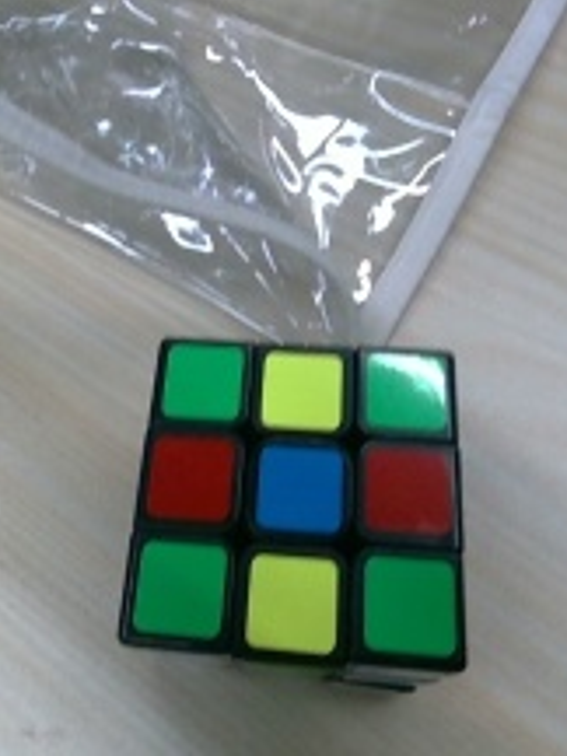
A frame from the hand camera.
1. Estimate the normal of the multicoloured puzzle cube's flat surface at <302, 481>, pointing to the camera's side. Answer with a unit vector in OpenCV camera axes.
x=0.00, y=-0.38, z=-0.92
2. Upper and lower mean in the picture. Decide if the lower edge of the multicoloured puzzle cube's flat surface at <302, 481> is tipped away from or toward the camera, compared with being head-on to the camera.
toward
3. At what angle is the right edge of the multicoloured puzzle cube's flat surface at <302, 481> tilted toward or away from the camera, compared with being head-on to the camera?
1 degree away
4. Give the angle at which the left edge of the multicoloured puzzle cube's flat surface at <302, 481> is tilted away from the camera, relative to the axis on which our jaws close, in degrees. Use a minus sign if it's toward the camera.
4
